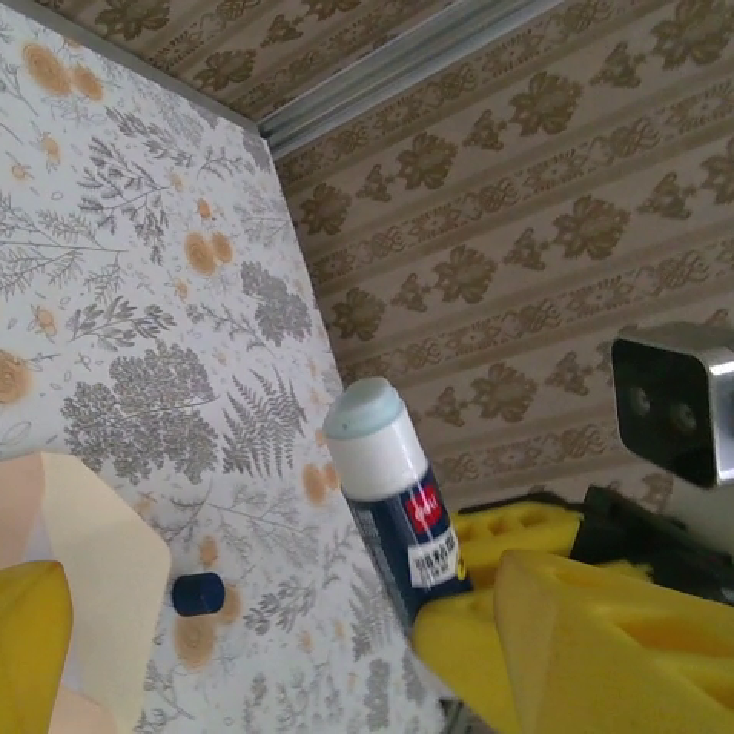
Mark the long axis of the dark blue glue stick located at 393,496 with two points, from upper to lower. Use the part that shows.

348,384 and 442,619

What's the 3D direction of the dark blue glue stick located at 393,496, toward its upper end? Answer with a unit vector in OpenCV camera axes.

[-0.35, -0.91, -0.24]

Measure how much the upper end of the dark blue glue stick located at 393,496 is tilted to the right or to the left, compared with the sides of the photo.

left by 22 degrees

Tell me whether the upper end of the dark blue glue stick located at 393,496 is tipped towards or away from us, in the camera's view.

towards

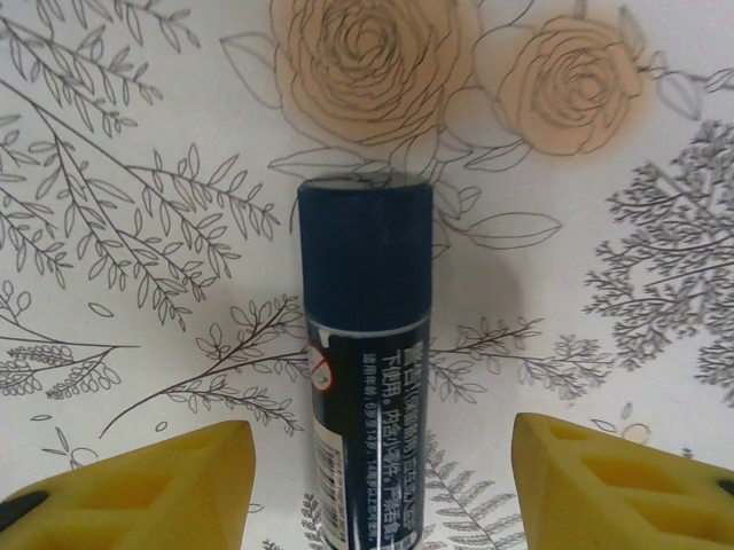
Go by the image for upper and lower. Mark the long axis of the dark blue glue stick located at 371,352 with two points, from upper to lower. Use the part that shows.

370,179 and 371,549

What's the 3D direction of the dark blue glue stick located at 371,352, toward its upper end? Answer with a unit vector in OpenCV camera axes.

[-0.01, -0.95, -0.30]

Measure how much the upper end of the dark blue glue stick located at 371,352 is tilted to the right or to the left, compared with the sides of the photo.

0 degrees

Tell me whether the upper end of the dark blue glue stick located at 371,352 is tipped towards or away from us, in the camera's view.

towards

